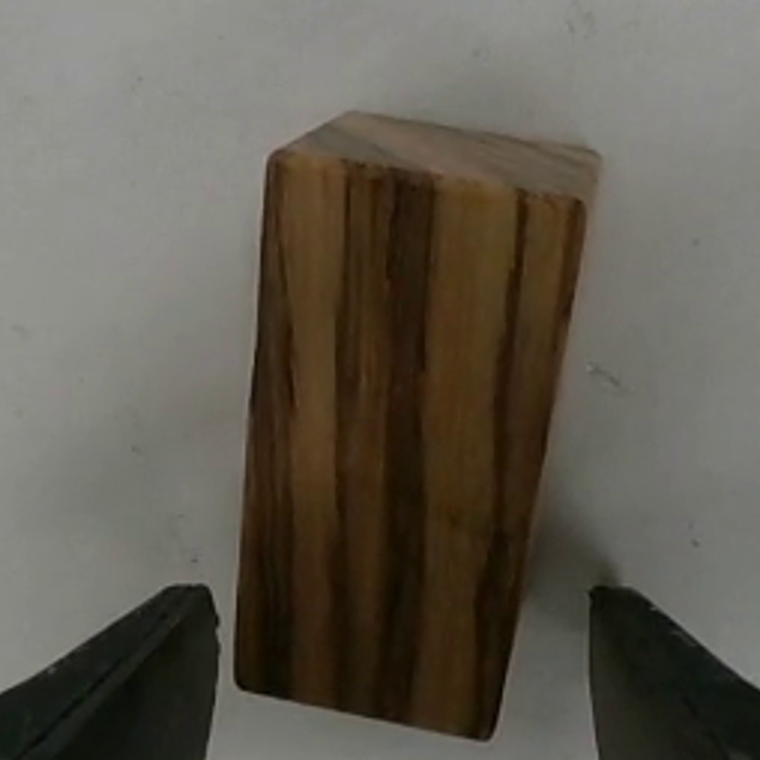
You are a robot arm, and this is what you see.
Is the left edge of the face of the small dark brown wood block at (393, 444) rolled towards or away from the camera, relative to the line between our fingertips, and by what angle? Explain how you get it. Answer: Normal (right, down, forward): [-0.20, 0.33, -0.92]
Line between the fingertips: [1.00, -0.01, -0.05]
Result: 9° away
